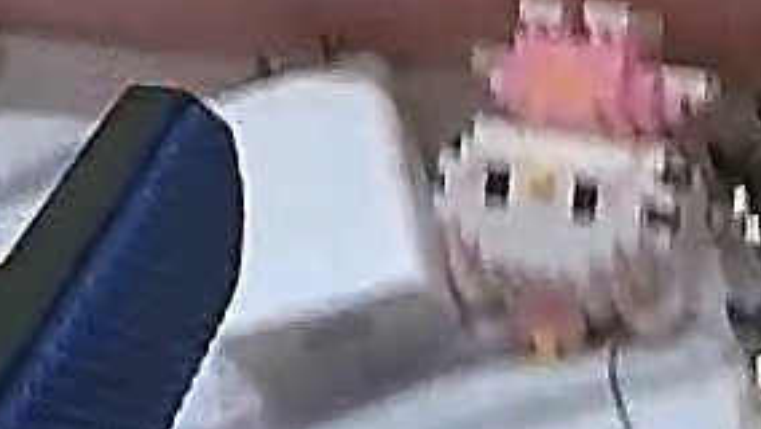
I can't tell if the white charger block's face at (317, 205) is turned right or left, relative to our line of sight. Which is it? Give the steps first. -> Normal (right, down, forward): [-0.31, -0.47, -0.82]
Result: left
